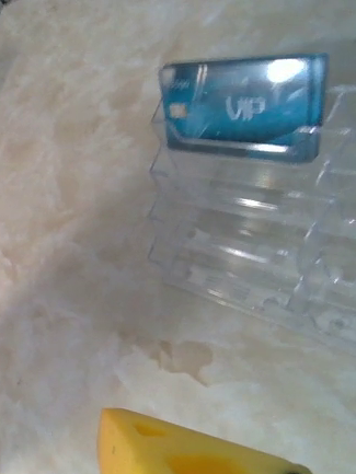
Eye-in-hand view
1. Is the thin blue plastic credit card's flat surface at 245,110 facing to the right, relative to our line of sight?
No.
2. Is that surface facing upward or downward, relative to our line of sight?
Down.
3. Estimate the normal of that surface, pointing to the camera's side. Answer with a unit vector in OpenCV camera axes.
(-0.57, 0.47, -0.67)
